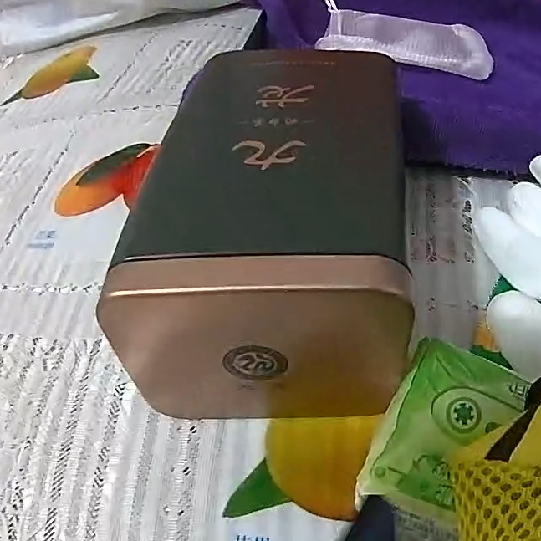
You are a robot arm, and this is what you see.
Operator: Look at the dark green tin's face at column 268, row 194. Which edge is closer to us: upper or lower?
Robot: Lower
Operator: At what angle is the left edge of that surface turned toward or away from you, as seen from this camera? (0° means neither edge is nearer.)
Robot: Away by 7°
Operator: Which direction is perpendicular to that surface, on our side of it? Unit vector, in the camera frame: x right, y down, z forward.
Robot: [-0.10, -0.65, -0.76]
